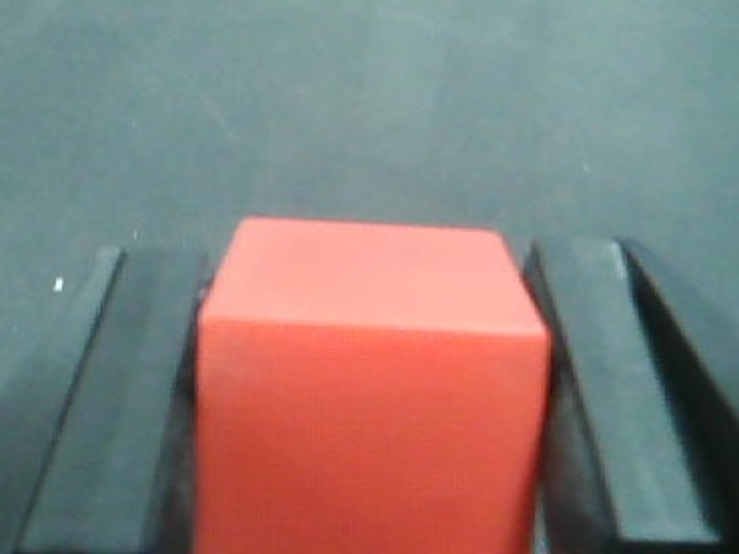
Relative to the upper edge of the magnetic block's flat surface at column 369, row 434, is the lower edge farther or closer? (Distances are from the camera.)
farther
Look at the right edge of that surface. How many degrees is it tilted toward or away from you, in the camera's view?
0°
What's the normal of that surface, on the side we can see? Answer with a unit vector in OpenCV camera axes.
(0.00, 0.43, -0.90)
